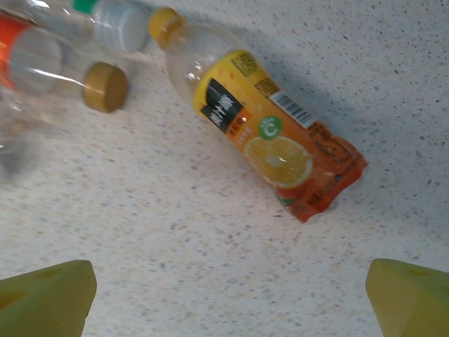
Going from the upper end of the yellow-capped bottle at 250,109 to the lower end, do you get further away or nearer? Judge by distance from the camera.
nearer

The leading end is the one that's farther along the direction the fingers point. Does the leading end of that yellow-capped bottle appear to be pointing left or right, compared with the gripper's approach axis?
left

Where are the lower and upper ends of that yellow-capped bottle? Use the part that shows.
337,199 and 154,12

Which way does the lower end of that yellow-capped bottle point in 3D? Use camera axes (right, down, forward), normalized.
x=0.64, y=0.73, z=-0.24

